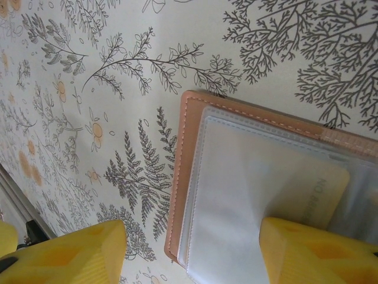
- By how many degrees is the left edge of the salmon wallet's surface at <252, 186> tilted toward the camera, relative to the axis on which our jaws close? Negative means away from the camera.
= -37
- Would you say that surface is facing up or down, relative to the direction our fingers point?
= Up.
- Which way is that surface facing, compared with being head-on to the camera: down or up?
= Down.
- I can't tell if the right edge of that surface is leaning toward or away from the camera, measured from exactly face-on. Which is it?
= Toward.
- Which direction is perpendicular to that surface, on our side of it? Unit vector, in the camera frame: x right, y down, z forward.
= x=-0.61, y=0.23, z=-0.76
